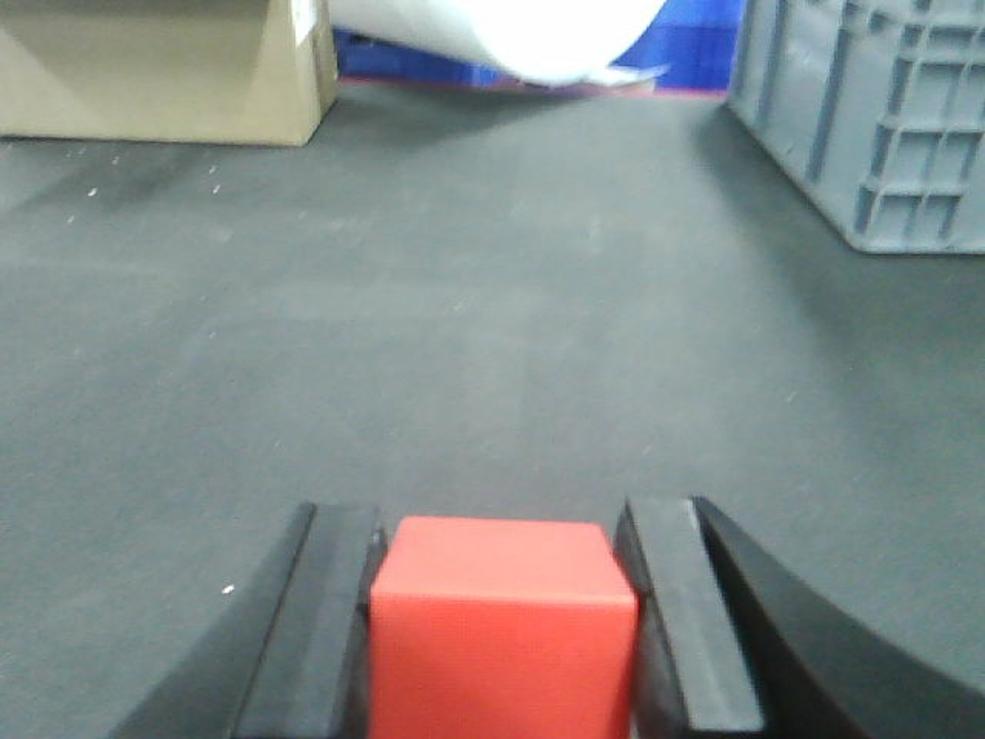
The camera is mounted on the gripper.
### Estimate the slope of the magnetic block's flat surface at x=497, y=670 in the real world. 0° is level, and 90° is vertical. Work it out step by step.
Normal (right, down, forward): [-0.01, 0.23, -0.97]
Up: [0.00, -0.81, -0.58]
Result: 68°.

